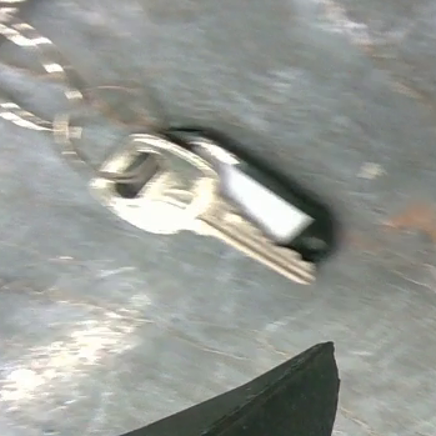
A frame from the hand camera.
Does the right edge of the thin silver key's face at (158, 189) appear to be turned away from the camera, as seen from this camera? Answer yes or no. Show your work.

Normal (right, down, forward): x=-0.22, y=0.46, z=-0.86
Result: no

